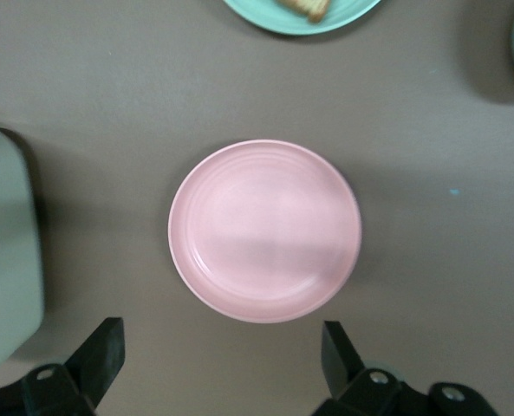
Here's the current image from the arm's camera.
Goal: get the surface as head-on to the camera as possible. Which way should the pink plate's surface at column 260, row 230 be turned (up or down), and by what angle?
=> turn it 17 deg up
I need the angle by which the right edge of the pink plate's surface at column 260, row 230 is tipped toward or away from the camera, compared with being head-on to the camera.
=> 1 deg toward
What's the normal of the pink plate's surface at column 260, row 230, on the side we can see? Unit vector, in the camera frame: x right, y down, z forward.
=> (-0.02, 0.23, -0.97)
